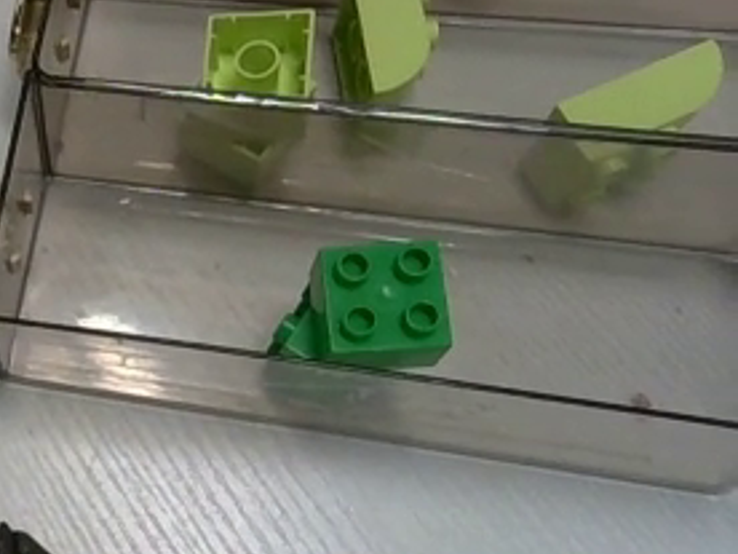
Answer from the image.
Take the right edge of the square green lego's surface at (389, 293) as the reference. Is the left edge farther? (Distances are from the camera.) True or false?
false
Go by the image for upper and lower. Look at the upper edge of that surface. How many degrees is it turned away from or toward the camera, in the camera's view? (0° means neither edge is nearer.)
away by 21 degrees
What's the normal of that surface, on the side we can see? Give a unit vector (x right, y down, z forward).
x=0.17, y=-0.37, z=-0.91
